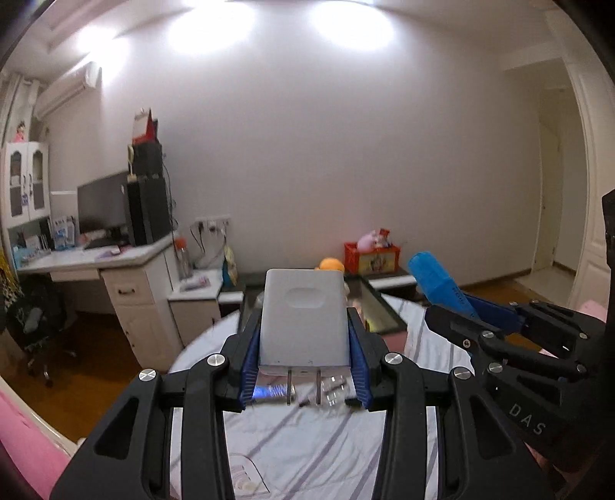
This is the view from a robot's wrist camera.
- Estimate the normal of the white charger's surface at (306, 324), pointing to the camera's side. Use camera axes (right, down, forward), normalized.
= (0.02, -0.62, -0.78)
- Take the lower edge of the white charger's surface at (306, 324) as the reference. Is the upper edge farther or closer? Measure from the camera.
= Farther.
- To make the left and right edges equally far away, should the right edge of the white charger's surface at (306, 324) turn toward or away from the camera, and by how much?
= Turn it toward the camera by 1°.
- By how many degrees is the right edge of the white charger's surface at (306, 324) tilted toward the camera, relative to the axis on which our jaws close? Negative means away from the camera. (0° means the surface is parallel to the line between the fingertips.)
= 1
